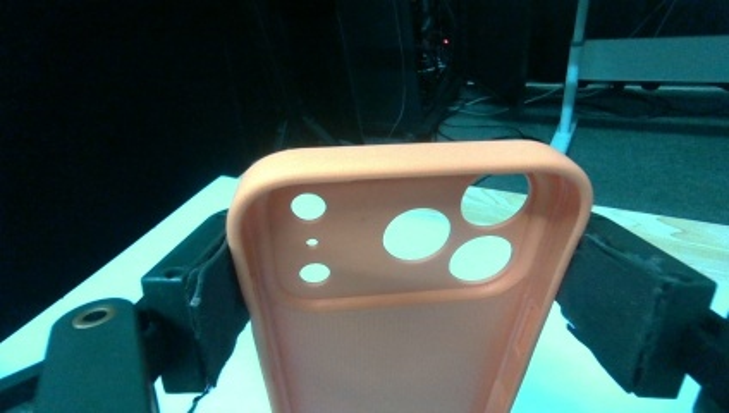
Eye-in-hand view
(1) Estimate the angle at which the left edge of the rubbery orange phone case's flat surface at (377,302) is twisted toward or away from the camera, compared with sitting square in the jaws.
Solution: Toward by 3°
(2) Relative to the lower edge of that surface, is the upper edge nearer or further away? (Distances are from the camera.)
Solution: Nearer
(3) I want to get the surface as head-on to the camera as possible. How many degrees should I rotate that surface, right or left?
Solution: Turn it left by 6°
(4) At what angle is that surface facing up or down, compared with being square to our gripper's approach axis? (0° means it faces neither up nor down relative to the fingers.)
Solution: Down by 8°
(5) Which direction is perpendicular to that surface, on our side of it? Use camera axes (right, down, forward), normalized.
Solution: (0.06, 0.42, -0.90)
